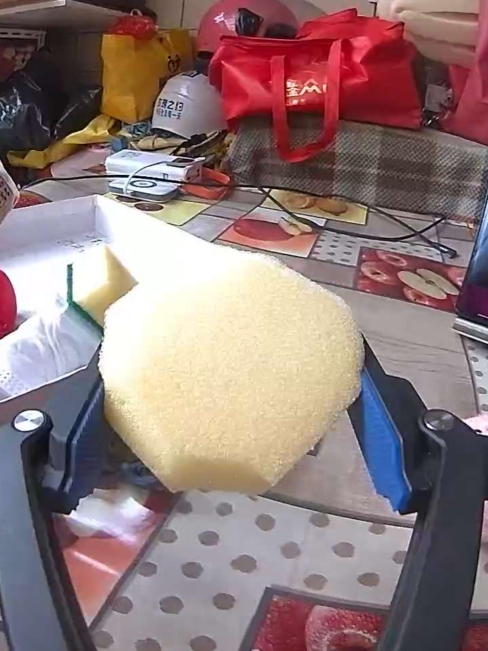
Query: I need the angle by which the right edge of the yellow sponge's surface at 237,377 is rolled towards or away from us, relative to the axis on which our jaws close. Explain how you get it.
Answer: Normal (right, down, forward): [0.11, -0.44, -0.89]
Line between the fingertips: [1.00, 0.00, 0.03]
Result: 5 degrees away
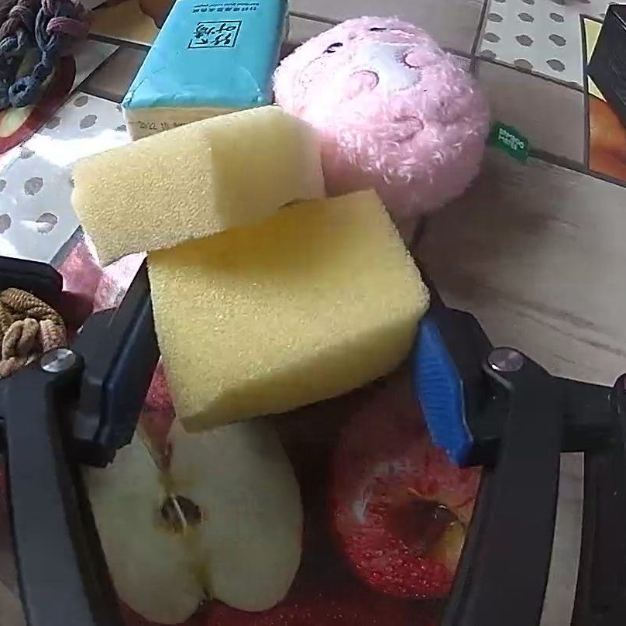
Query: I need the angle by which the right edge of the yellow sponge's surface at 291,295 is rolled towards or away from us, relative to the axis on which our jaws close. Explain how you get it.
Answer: Normal (right, down, forward): [-0.01, -0.45, -0.89]
Line between the fingertips: [1.00, -0.01, 0.07]
Result: 4 degrees towards
